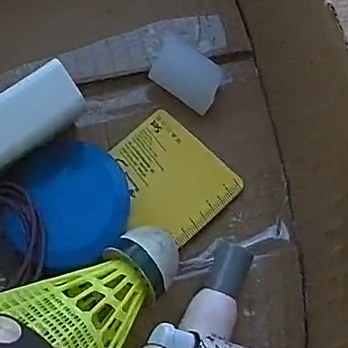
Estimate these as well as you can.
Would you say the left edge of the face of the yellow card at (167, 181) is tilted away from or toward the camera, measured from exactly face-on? toward the camera
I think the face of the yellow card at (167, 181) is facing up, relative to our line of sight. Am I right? yep
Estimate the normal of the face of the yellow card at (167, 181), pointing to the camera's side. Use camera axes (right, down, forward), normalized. x=0.15, y=-0.34, z=-0.93
